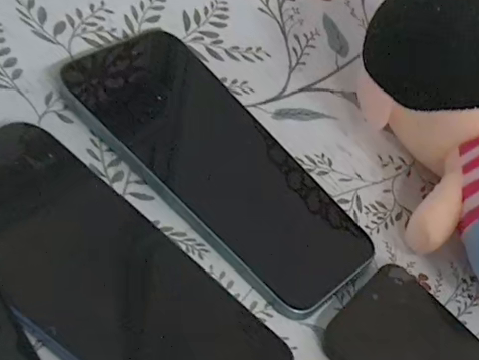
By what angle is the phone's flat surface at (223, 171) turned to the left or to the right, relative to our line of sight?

To the right by 16 degrees

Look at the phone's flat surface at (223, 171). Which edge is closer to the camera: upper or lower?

The lower edge

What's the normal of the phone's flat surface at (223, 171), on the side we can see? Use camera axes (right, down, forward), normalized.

(0.22, -0.66, -0.72)

